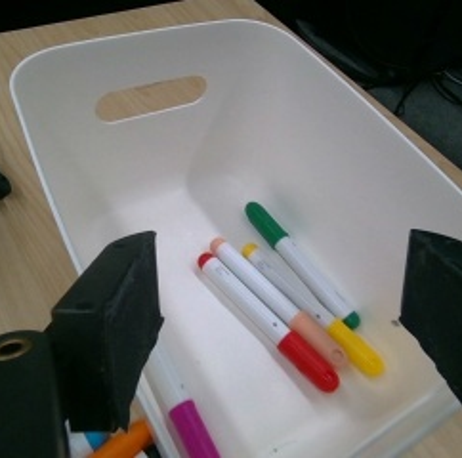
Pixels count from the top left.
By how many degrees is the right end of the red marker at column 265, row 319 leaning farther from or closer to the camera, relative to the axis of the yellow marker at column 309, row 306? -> 1° closer
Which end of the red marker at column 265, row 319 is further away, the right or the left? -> Left
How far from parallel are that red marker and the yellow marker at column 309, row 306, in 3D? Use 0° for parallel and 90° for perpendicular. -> 2°
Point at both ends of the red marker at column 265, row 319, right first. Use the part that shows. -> column 336, row 388 and column 200, row 256
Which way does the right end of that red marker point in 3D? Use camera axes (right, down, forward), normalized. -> [0.67, 0.60, -0.44]
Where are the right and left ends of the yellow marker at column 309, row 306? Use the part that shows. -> column 383, row 369 and column 243, row 249
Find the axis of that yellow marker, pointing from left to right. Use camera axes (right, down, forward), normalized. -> [0.69, 0.59, -0.42]
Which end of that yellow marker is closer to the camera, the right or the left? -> Right
